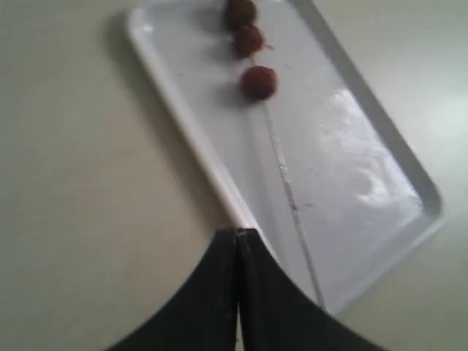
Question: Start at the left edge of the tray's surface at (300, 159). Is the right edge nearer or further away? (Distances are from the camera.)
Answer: further away

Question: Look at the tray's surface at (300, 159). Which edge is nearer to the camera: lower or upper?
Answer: lower

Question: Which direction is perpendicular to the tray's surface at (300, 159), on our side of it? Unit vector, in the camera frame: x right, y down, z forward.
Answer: (0.35, -0.31, -0.88)

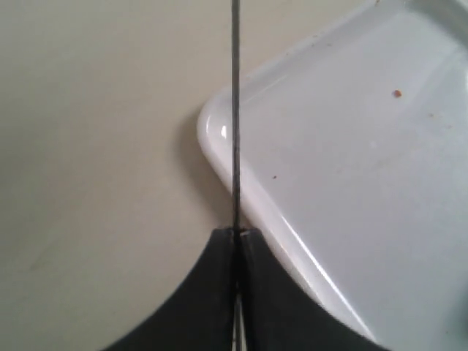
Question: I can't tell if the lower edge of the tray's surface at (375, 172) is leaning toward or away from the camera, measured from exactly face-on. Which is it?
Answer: toward

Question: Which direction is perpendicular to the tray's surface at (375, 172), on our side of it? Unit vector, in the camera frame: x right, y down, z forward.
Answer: (-0.03, -0.31, -0.95)

